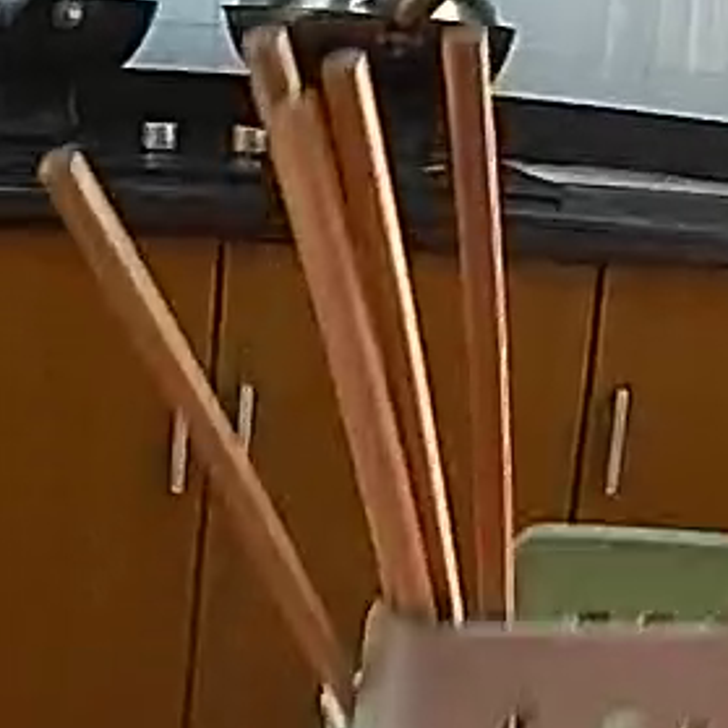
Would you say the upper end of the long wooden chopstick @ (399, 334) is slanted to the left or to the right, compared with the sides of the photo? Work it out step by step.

Ends: upper (336, 53); lower (453, 617)
Result: To the left.

